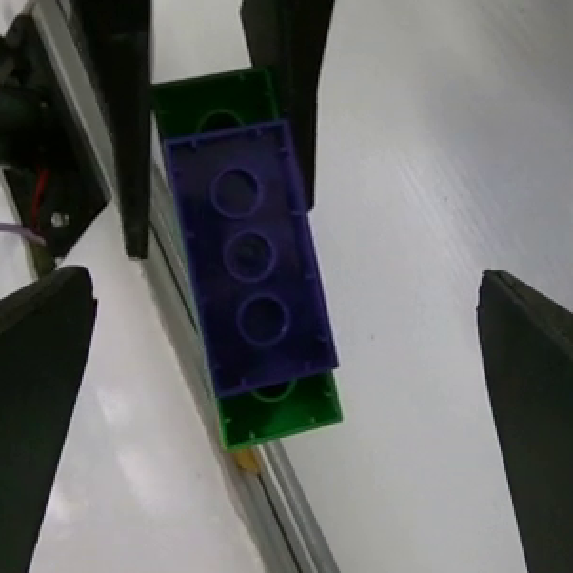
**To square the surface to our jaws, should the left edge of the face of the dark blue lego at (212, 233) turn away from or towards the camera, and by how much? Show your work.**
Normal (right, down, forward): [0.14, 0.06, -0.99]
Line between the fingertips: [1.00, 0.01, -0.04]
Result: Turn it away from the camera by 10 deg

